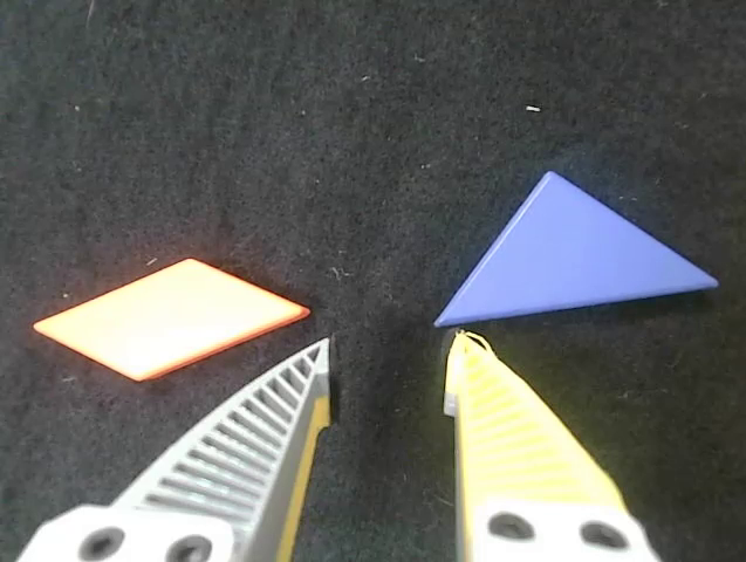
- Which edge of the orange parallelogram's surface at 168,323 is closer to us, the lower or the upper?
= the lower edge
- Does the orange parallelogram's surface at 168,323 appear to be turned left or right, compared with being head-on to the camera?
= left
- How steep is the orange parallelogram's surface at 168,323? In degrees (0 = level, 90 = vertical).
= 8 deg
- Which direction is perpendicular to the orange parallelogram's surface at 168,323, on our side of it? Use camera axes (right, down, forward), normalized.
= [-0.16, -0.20, -0.97]
